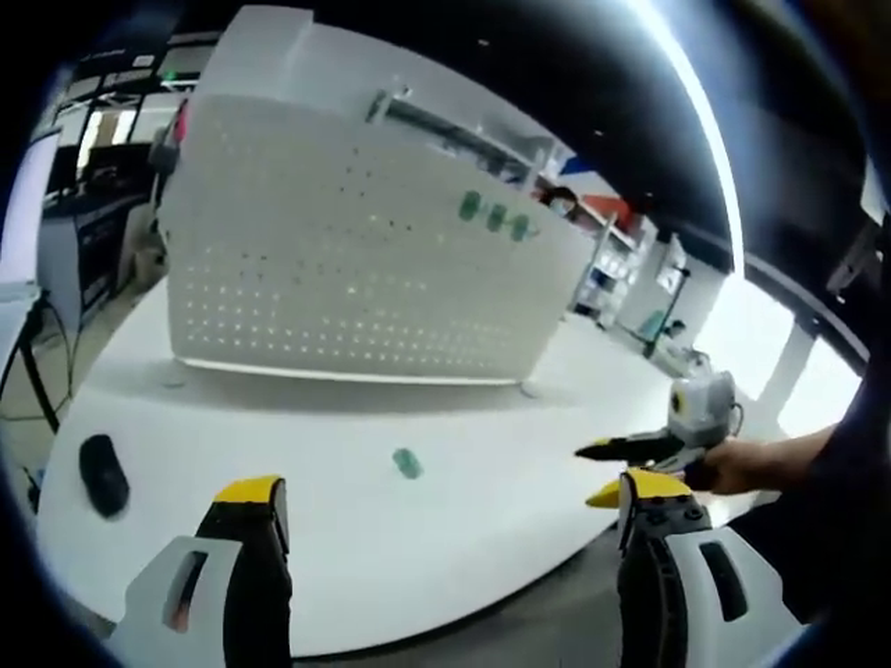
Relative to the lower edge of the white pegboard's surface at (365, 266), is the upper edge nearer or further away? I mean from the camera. Nearer.
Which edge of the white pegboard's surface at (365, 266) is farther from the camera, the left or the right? The right edge.
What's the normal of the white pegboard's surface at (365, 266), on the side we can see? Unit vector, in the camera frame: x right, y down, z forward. (0.42, 0.51, -0.75)
